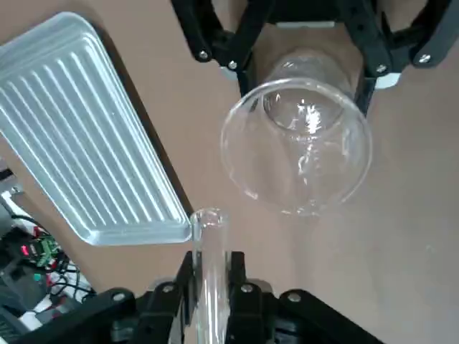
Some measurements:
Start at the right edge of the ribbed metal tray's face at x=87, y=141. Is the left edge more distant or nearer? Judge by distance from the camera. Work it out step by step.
Normal (right, down, forward): [-0.29, 0.51, -0.81]
Result: more distant
